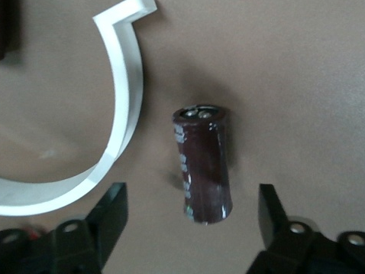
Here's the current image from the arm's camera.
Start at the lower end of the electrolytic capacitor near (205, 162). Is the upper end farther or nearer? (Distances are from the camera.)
Nearer.
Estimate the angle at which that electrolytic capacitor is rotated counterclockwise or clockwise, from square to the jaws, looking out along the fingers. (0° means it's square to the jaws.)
Counterclockwise by 2°.
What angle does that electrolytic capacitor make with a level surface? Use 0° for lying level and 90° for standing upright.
0°.
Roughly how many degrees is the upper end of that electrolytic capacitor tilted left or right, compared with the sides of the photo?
Left by 4°.
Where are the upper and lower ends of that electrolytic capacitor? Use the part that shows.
(201, 104) and (209, 224)
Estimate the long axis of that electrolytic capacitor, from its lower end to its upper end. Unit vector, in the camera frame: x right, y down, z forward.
(-0.09, -0.92, -0.39)
